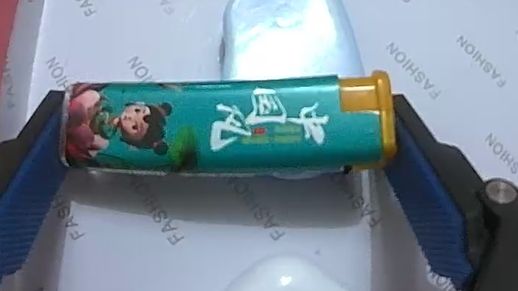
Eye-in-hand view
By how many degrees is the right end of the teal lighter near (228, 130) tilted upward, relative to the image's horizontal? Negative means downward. 1
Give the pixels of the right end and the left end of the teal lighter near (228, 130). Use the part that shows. (394, 120) and (61, 126)
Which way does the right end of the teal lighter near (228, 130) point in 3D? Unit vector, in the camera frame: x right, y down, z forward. [1.00, -0.03, -0.01]
